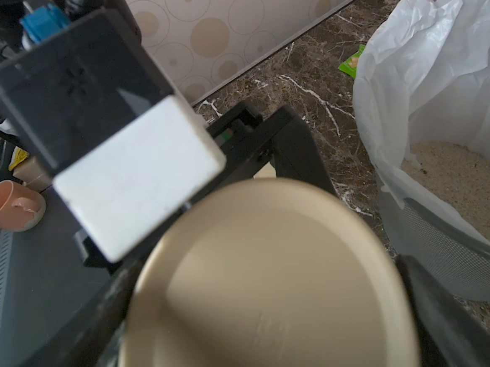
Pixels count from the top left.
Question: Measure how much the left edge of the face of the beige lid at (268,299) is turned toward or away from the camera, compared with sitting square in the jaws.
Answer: Away by 2°

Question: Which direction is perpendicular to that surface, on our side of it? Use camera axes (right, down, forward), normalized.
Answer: x=-0.12, y=-0.17, z=-0.98

